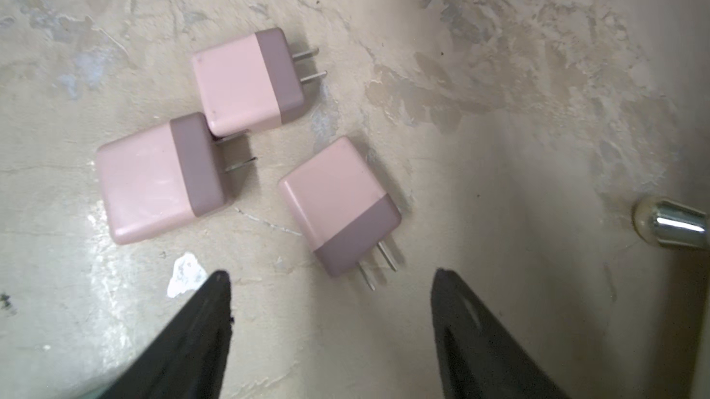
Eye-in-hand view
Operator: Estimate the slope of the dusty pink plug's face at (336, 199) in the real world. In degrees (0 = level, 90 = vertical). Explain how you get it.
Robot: Normal (right, down, forward): [0.13, -0.10, -0.99]
Up: [0.21, -0.04, -0.98]
Result: 6 degrees
